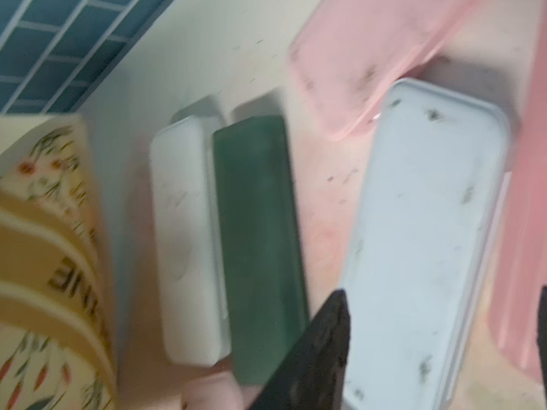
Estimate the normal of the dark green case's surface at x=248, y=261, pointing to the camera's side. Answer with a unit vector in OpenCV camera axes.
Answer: [-0.75, 0.14, -0.65]
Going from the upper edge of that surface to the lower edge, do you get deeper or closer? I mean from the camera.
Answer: deeper
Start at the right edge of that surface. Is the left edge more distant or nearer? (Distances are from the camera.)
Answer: more distant
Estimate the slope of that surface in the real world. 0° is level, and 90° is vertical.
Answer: 2°
